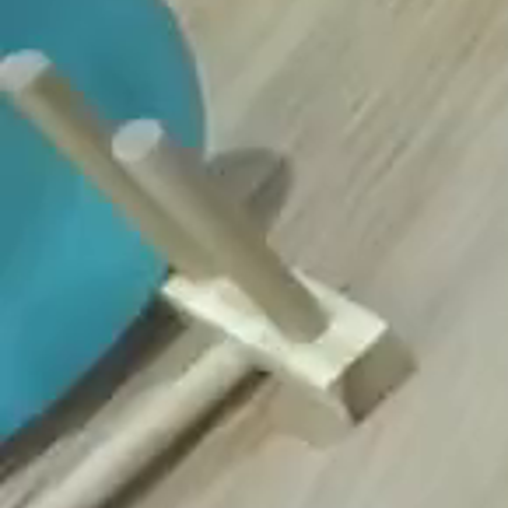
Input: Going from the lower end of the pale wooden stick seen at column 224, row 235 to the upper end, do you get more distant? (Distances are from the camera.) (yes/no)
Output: No.
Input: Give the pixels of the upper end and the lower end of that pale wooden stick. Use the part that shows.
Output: column 123, row 126 and column 319, row 336
